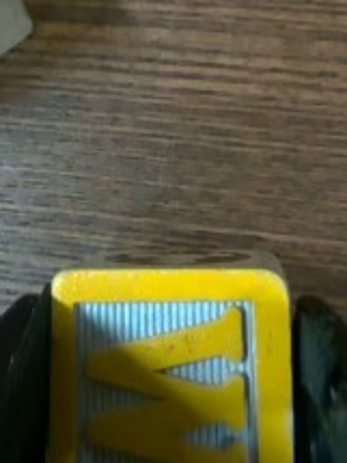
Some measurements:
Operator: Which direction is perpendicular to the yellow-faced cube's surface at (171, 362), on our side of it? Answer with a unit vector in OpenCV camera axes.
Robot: x=-0.07, y=0.12, z=-0.99
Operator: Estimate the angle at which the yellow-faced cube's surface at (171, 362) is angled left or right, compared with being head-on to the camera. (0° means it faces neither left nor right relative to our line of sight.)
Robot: left by 4°
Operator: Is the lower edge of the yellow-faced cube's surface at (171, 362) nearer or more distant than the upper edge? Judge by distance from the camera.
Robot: more distant
